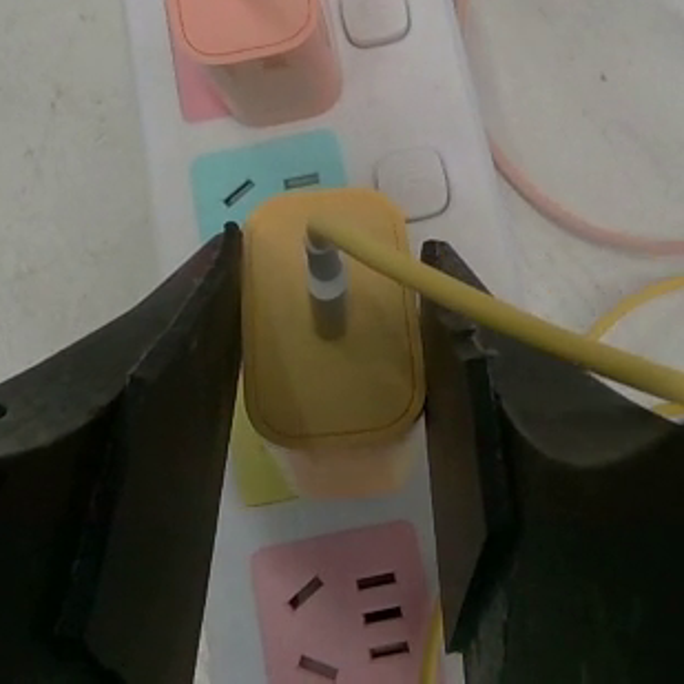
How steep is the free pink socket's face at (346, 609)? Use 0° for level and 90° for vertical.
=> 1 deg
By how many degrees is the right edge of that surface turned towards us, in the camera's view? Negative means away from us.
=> 6
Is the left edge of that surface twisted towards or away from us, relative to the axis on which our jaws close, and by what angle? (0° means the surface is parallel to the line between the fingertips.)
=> away by 4 deg
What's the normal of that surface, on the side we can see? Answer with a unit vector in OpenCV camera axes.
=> [-0.11, -0.04, -0.99]
